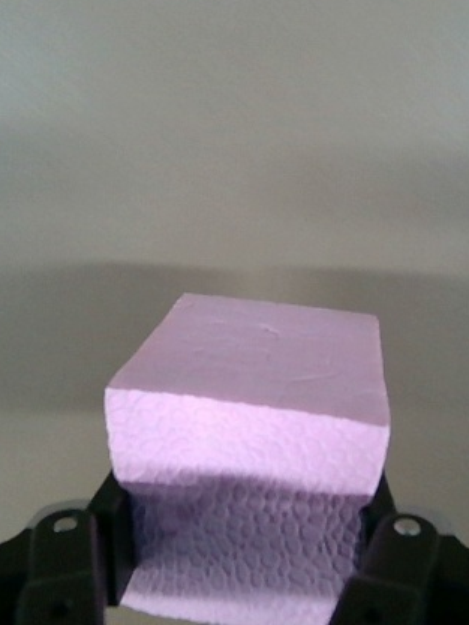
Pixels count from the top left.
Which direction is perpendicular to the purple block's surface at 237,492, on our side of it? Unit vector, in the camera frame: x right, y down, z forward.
x=-0.13, y=0.33, z=-0.93
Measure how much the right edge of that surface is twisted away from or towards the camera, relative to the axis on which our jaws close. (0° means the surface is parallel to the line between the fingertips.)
3° towards the camera
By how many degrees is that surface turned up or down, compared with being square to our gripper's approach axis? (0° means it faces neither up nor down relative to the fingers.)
11° down
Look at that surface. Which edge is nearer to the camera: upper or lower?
The upper edge
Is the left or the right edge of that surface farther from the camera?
The left edge
